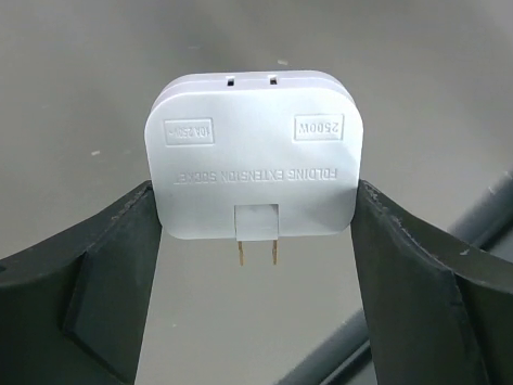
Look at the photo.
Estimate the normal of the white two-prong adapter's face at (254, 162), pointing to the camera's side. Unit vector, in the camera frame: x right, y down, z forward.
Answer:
[0.01, 0.53, -0.85]
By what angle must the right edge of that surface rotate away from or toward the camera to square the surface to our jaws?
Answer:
Turn it 1° toward the camera
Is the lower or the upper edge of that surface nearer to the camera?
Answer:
Upper
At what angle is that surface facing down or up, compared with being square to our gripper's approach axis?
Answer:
25° up
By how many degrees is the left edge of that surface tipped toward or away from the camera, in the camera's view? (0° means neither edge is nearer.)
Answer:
0°
